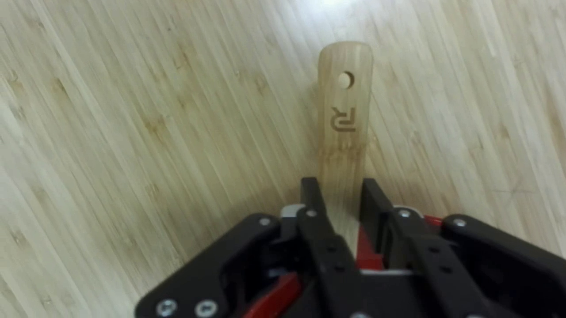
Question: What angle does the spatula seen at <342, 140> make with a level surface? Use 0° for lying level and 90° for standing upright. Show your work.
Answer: Ends: lower <340, 235>; upper <345, 41>
Axis, upper to lower (right, down, forward): x=0.03, y=0.96, z=0.28
Up: x=-0.07, y=0.16, z=-0.99
Result: 7 degrees

